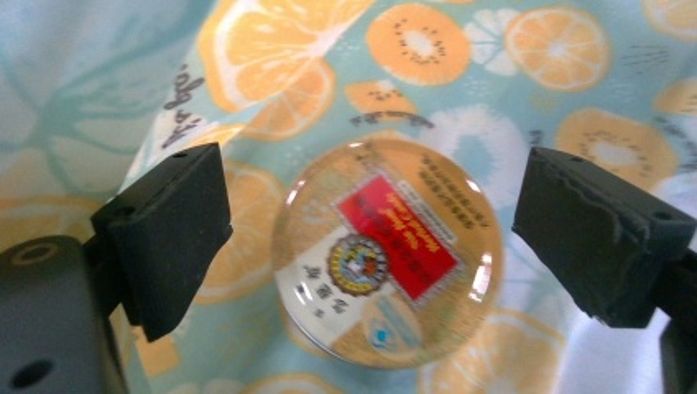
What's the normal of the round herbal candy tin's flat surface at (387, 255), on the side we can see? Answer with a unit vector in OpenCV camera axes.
x=0.03, y=-0.35, z=-0.93
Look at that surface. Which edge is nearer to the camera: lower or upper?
lower
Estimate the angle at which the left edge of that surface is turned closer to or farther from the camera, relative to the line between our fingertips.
2 degrees closer
